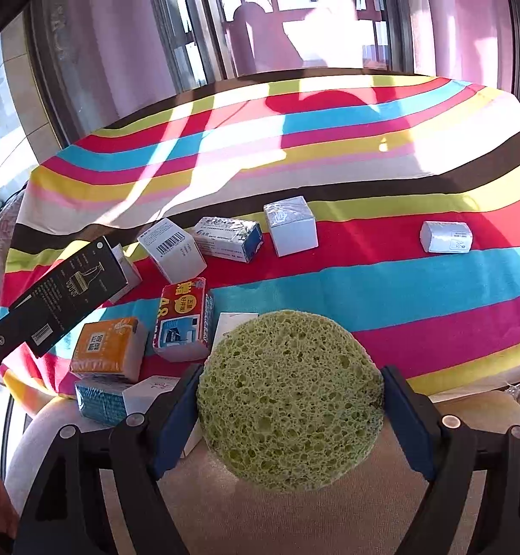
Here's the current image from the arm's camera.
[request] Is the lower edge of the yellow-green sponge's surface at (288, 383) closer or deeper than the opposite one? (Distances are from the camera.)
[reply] closer
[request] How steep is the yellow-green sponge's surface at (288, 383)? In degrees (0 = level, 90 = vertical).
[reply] 16°
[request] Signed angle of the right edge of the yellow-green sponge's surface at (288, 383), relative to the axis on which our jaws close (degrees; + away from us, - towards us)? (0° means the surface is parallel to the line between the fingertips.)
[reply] 5
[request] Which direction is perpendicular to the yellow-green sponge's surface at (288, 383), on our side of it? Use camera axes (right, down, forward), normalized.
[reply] (-0.02, -0.53, -0.85)
